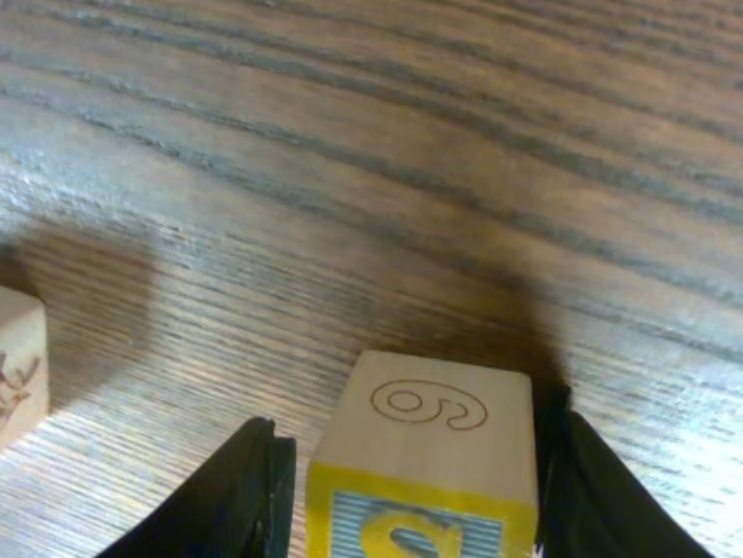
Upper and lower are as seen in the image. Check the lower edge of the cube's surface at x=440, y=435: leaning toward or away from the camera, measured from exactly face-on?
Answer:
Toward.
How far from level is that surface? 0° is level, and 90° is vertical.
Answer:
87 degrees.
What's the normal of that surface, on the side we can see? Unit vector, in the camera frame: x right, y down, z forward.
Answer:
(0.05, -0.90, -0.43)
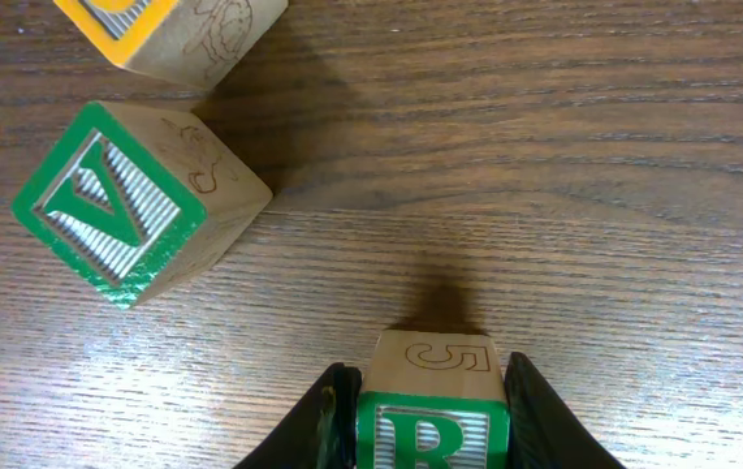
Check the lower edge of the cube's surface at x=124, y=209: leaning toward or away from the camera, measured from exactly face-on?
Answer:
Away.
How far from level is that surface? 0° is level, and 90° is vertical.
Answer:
1 degree.
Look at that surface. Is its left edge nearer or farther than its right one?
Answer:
Farther.
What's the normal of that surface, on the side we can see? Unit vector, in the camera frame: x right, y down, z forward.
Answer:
(-0.18, 0.19, -0.96)
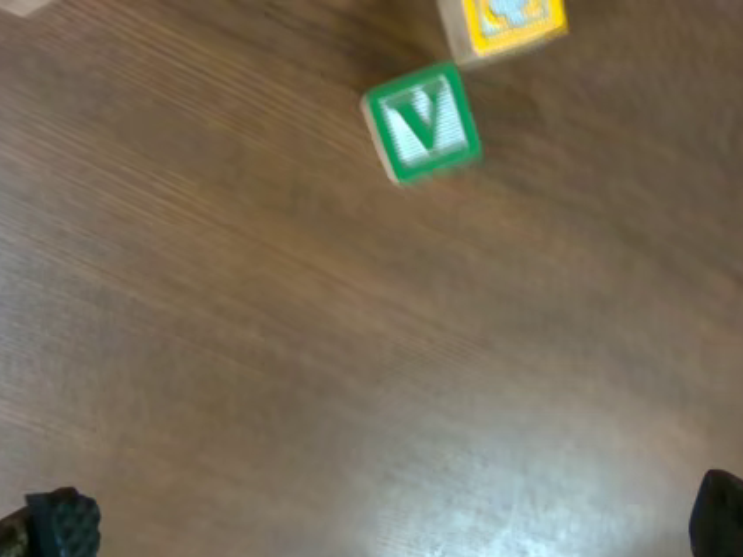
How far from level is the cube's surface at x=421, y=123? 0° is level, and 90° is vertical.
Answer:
0 degrees.
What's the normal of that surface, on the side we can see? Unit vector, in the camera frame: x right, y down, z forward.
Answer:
(0.06, 0.21, -0.98)
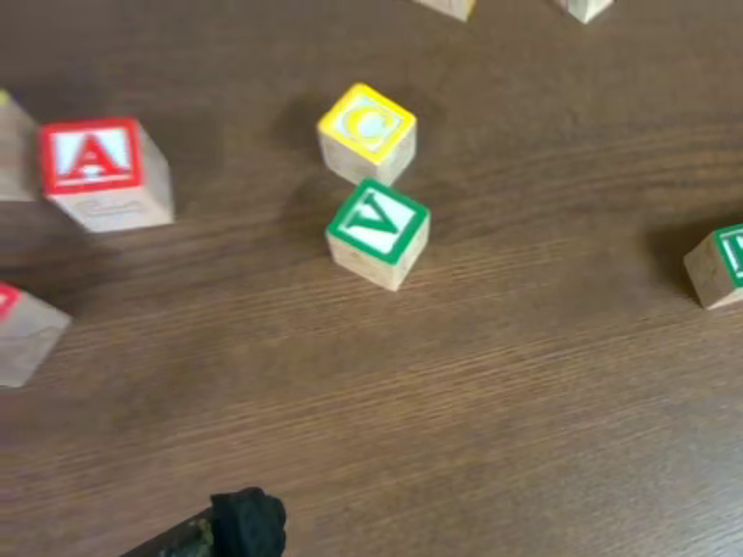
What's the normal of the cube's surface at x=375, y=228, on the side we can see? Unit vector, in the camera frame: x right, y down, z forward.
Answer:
(-0.06, -0.37, -0.93)
